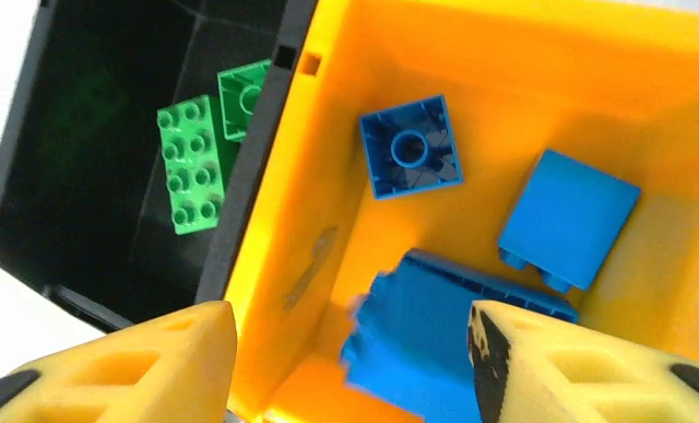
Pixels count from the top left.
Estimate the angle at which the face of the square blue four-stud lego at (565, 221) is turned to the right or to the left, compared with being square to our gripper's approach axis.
To the left by 20 deg

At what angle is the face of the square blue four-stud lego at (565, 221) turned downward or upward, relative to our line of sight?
Downward by 4 deg

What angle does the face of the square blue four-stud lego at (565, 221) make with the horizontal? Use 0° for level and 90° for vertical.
2 deg

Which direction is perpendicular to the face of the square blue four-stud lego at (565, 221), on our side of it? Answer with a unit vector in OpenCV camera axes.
[-0.31, 0.05, -0.95]

